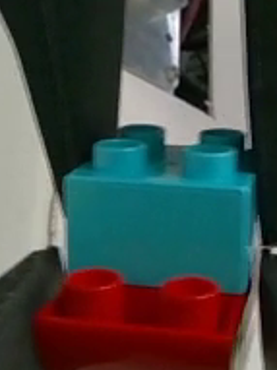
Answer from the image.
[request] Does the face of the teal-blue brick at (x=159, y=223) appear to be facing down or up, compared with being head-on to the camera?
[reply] down
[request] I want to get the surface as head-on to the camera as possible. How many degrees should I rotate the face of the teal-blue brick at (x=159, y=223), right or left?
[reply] turn it right by 12 deg
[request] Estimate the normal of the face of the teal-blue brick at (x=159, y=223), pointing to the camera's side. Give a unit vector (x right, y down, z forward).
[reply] x=-0.23, y=0.23, z=-0.94
